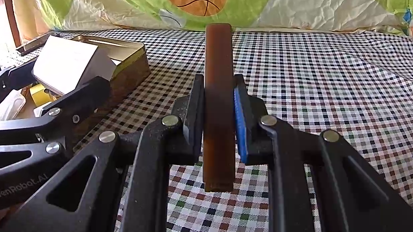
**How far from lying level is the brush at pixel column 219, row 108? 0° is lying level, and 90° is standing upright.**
37 degrees

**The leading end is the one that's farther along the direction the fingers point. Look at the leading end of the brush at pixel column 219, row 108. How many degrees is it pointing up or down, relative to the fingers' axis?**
42 degrees up

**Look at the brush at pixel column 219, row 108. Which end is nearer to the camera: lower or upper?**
Lower

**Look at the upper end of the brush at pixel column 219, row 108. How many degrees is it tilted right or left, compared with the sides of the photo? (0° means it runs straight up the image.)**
1 degree left

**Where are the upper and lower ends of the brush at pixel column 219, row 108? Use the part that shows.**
column 218, row 23 and column 220, row 192

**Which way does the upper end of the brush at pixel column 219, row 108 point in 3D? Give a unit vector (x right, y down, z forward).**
x=0.01, y=-0.99, z=0.15

